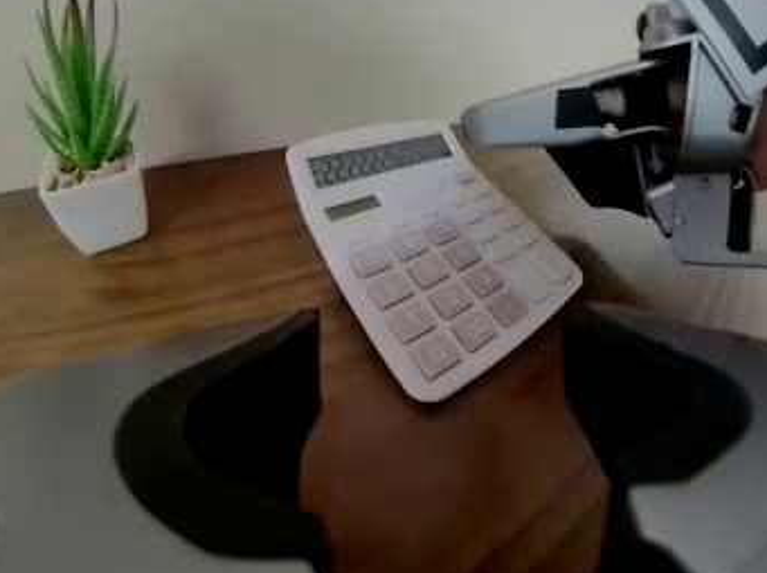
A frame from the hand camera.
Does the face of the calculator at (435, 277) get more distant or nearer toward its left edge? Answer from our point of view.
nearer
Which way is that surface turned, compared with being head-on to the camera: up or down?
up
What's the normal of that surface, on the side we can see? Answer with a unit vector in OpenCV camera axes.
x=0.14, y=-0.46, z=-0.88
